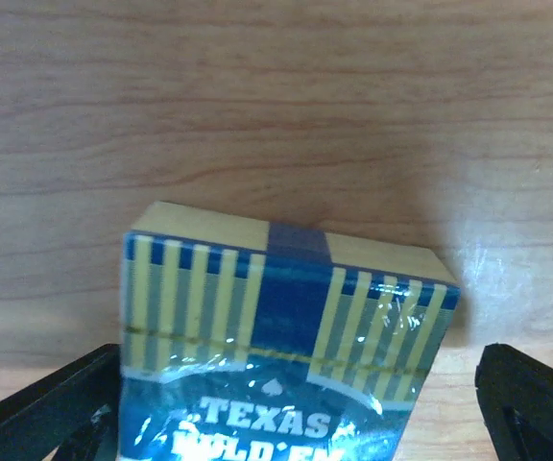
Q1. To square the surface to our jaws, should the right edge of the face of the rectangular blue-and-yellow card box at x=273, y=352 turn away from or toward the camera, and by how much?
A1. turn it toward the camera by 3 degrees

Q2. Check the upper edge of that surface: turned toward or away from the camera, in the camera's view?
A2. toward

